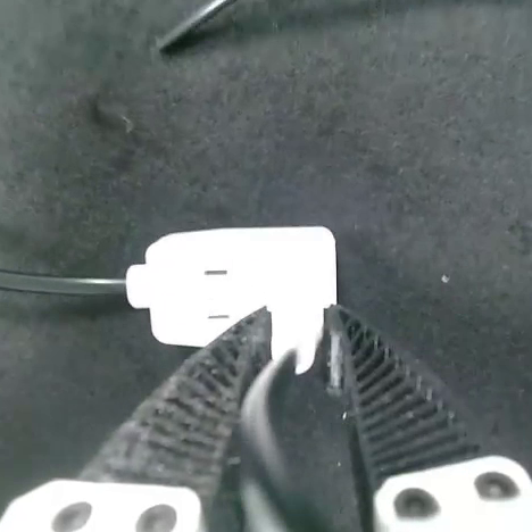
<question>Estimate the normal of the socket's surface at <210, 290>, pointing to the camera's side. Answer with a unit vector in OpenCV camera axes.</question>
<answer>(-0.34, 0.13, -0.93)</answer>
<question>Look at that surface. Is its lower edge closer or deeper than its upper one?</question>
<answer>Deeper</answer>
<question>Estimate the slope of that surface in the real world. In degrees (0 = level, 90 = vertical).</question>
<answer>12 degrees</answer>
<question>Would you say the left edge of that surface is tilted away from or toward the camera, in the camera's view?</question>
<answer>Away from the camera</answer>
